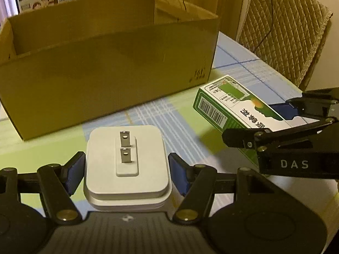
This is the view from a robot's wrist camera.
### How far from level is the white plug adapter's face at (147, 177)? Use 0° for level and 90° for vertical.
3 degrees

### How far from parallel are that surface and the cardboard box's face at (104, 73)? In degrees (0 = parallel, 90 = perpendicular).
87 degrees

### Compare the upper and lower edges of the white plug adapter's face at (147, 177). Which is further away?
Upper

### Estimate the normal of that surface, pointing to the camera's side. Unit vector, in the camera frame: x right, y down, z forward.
x=0.14, y=-0.62, z=-0.78

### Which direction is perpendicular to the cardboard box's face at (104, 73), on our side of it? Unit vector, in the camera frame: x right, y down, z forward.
x=0.53, y=0.68, z=-0.51

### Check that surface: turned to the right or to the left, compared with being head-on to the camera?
Right

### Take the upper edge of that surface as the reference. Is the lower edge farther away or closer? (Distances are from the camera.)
Farther away

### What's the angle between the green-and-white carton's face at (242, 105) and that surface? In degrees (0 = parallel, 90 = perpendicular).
88 degrees

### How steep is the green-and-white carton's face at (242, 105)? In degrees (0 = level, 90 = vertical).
2 degrees

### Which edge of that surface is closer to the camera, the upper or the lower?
Lower

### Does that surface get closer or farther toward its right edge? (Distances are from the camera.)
Farther

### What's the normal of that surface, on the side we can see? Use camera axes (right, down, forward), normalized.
x=0.17, y=-0.65, z=-0.75

